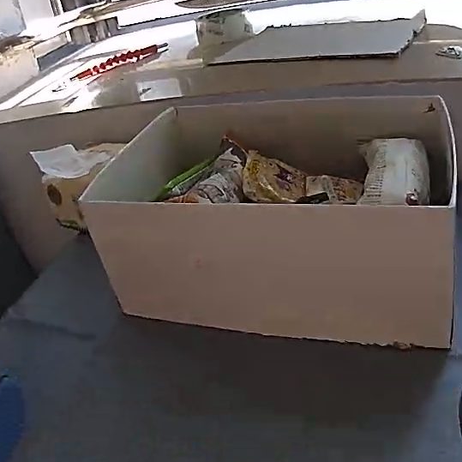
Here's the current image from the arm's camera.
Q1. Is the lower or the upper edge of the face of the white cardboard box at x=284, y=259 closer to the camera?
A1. upper

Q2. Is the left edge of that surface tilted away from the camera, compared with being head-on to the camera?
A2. yes

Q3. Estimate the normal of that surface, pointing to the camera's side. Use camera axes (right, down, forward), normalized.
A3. [-0.38, 0.55, -0.74]

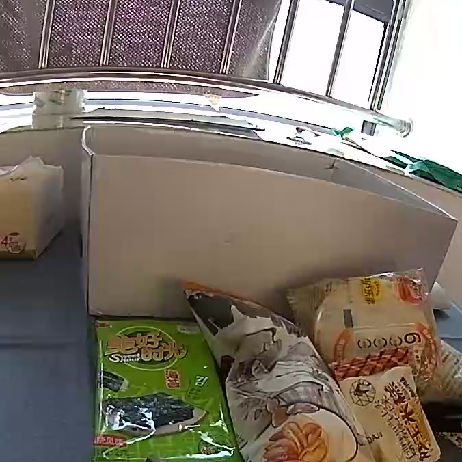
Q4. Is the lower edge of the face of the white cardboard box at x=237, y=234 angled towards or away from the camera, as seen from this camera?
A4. away

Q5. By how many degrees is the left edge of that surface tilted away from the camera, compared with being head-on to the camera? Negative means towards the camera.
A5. -14

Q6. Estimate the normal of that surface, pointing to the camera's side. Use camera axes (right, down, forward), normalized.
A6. [0.21, 0.34, -0.92]

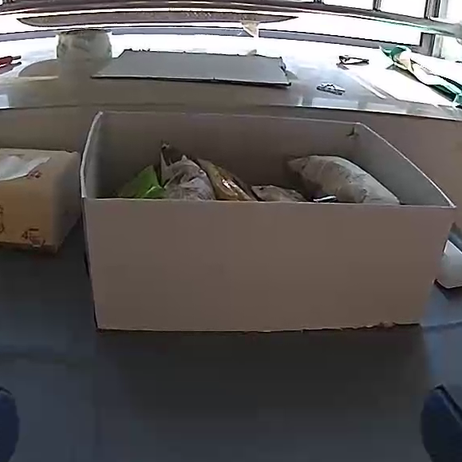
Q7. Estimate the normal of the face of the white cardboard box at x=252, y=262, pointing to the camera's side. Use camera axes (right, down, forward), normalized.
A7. [0.09, 0.51, -0.85]

